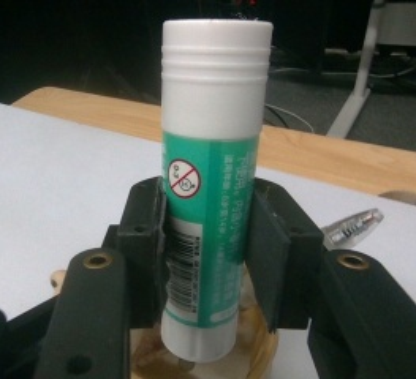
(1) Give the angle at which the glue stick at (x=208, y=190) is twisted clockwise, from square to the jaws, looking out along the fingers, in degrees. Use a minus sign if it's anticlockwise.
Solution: 1
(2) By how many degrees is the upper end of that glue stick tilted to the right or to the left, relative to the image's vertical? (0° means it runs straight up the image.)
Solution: 3 degrees right
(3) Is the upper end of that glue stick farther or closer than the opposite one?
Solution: Closer
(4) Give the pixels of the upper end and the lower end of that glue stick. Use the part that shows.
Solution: (x=218, y=19) and (x=198, y=362)
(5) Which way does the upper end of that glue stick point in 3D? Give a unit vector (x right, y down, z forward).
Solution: [0.05, -0.94, -0.34]
